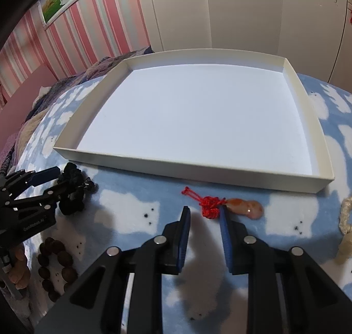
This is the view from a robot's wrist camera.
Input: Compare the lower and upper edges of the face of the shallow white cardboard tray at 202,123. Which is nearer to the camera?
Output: The lower edge.
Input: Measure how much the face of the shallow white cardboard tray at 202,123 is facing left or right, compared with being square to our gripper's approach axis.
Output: 6° left.
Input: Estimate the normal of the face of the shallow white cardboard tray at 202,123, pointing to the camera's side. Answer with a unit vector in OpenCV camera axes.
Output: [-0.23, -0.46, -0.86]
